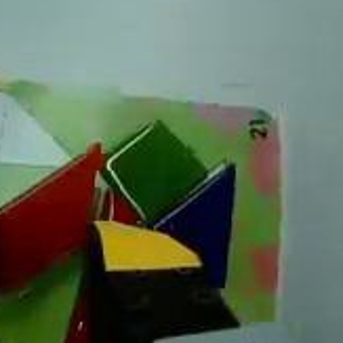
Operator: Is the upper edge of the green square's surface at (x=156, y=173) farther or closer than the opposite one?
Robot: farther
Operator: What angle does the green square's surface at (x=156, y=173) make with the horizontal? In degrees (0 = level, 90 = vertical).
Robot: 0°
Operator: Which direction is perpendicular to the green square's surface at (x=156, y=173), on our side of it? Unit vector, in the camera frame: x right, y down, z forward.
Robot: (0.15, -0.40, -0.90)
